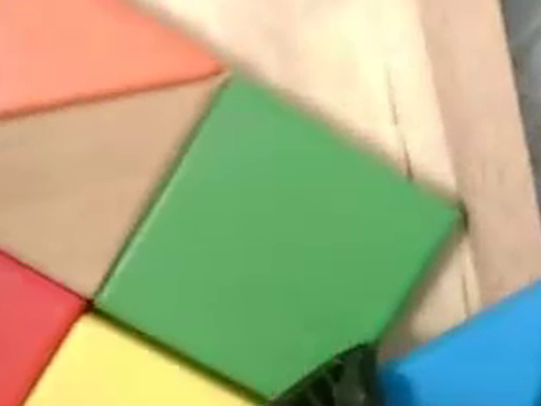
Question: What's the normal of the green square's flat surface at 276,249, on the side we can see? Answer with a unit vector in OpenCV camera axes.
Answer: [-0.03, 0.09, -1.00]

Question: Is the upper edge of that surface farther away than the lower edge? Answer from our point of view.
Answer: no

